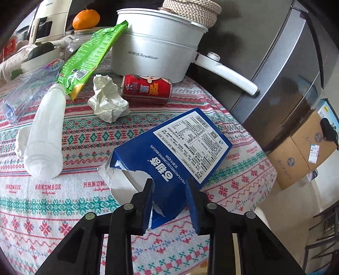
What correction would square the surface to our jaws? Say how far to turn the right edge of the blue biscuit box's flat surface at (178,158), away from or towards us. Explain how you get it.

Normal (right, down, forward): [0.40, -0.49, -0.78]
Line between the fingertips: [1.00, 0.00, 0.00]
Result: Turn it 23° towards us.

